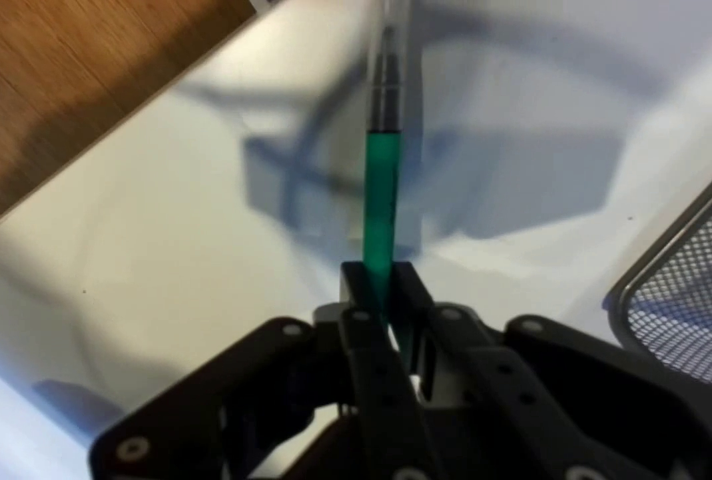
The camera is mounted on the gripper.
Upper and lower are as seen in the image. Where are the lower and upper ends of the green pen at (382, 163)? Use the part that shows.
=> (377, 310) and (389, 0)
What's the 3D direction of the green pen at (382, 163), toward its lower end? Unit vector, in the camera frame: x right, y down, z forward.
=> [-0.03, 0.99, 0.14]
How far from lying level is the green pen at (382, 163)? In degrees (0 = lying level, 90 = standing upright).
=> 23°
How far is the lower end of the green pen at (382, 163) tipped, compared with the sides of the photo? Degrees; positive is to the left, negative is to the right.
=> 2
